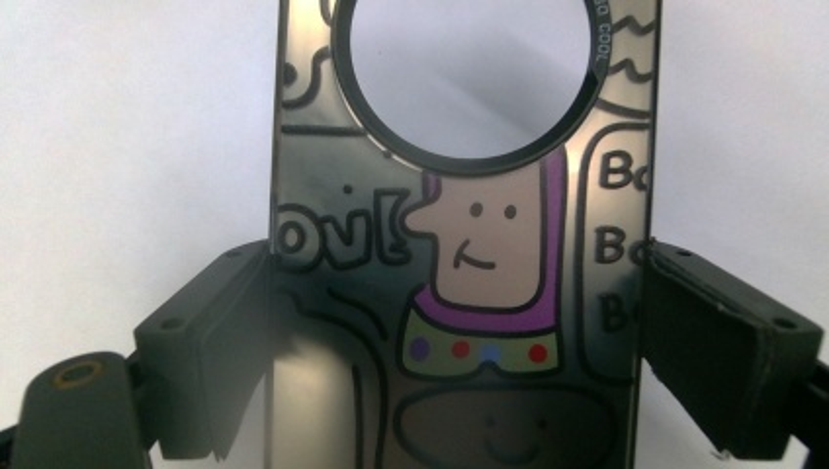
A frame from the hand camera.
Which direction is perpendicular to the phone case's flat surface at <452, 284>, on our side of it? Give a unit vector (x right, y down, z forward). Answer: [-0.06, 0.04, -1.00]
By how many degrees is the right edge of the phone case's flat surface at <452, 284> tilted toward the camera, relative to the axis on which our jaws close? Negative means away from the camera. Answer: 4
